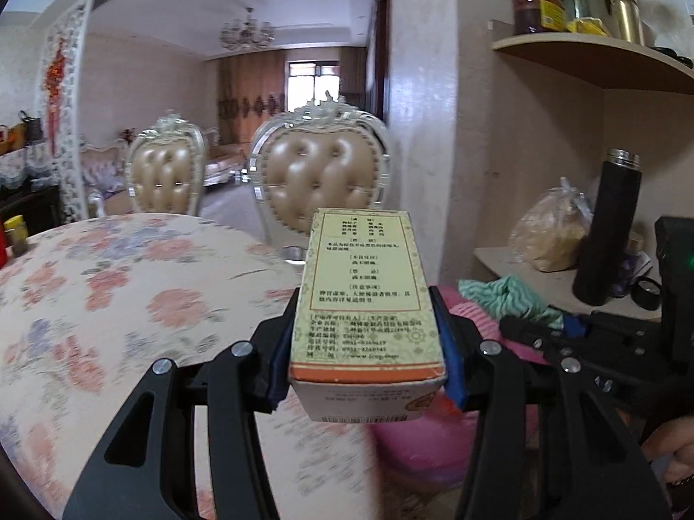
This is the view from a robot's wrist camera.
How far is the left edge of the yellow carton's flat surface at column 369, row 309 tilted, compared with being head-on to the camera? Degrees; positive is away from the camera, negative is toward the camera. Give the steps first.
Normal (right, down, forward): [0.02, -0.75, -0.66]
Result: -5
